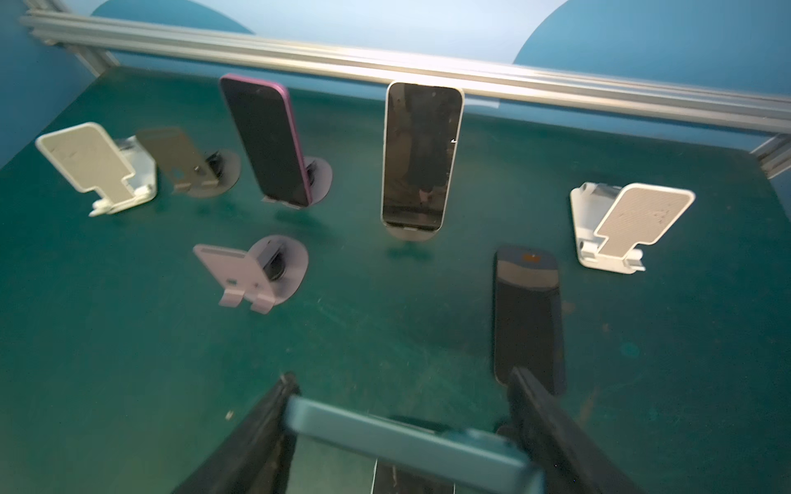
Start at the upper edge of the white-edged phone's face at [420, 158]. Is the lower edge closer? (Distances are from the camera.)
No.
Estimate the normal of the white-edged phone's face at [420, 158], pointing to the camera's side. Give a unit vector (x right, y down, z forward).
(-0.14, 0.59, -0.80)
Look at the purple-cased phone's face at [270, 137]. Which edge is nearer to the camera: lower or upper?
Upper.
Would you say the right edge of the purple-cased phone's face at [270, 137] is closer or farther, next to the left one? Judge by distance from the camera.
Closer.
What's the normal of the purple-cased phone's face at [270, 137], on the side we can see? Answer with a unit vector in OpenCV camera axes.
(-0.26, 0.75, -0.61)
